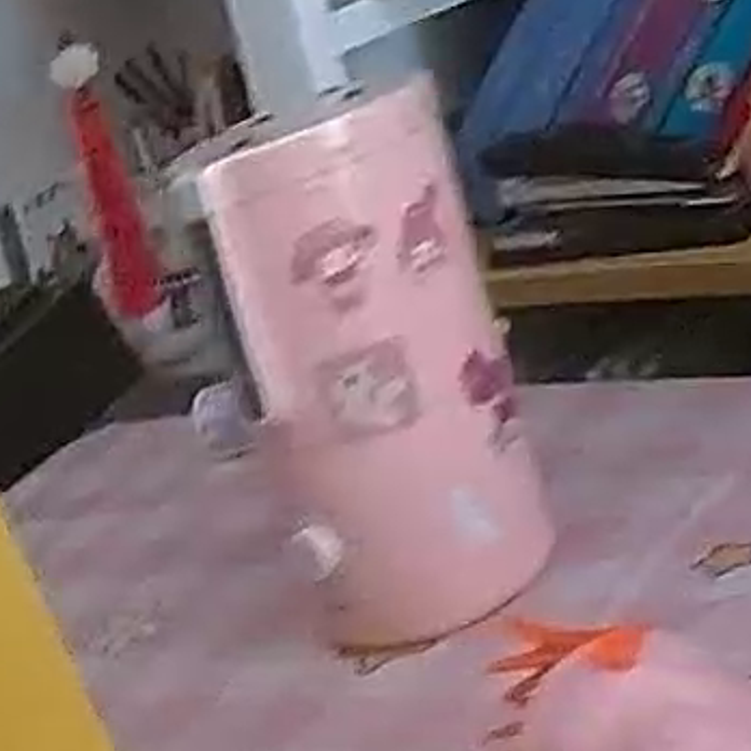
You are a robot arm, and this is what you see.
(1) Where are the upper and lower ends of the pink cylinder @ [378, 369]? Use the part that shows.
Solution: [302, 112] and [466, 625]
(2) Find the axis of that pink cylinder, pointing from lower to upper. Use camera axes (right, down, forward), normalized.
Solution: x=-0.33, y=-0.90, z=-0.27
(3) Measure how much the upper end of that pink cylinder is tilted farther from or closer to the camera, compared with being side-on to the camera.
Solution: closer to the camera by 16°
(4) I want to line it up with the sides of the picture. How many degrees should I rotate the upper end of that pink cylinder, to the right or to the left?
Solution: turn it to the right by 18°
